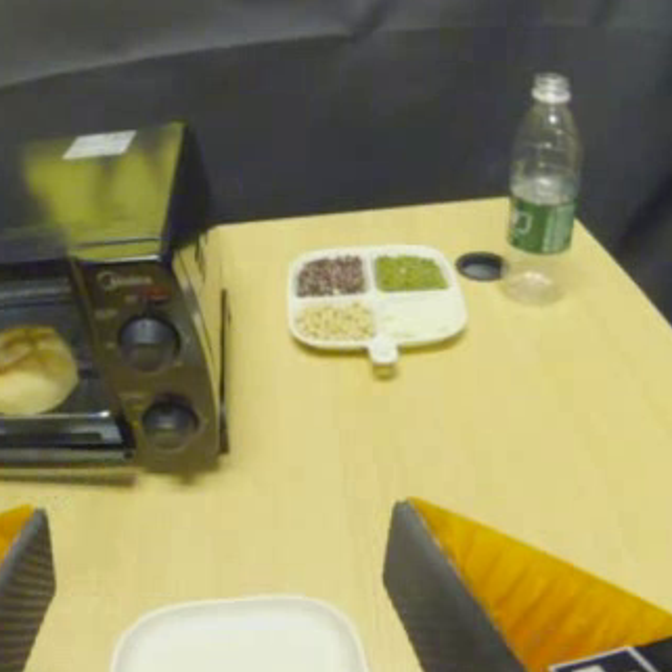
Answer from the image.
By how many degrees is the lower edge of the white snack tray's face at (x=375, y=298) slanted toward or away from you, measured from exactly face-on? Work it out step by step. Normal (right, down, forward): [-0.03, -0.73, -0.69]
Result: Toward by 50°.
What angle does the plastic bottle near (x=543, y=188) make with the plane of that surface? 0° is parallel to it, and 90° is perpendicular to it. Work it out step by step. Ends: upper (x=551, y=73); lower (x=528, y=302)
Axis, lower to upper (right, down, forward): [0.05, -0.90, -0.42]
Other normal: [-0.03, -0.73, -0.69]
Result: 71°.
